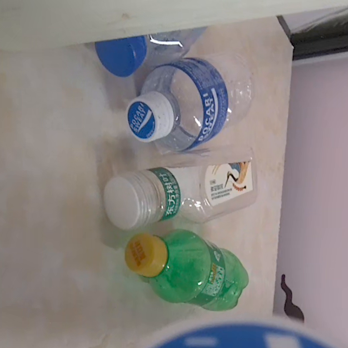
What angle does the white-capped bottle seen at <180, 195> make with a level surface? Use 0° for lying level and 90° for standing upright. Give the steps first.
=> Ends: left <104, 206>; right <256, 184>
Axis, right to left (right, down, forward): (-0.76, 0.08, -0.64)
Up: (0.84, -0.05, -0.54)
Result: 17°.
